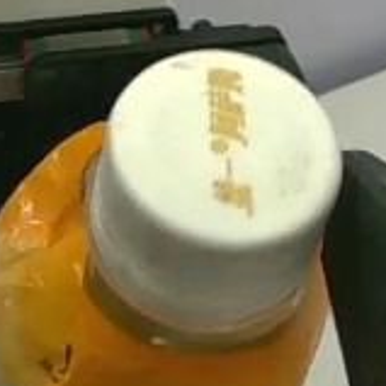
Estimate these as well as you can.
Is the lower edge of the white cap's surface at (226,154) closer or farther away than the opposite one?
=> closer
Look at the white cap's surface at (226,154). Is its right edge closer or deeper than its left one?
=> deeper
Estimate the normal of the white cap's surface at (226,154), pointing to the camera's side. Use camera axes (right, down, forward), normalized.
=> x=0.15, y=-0.50, z=-0.85
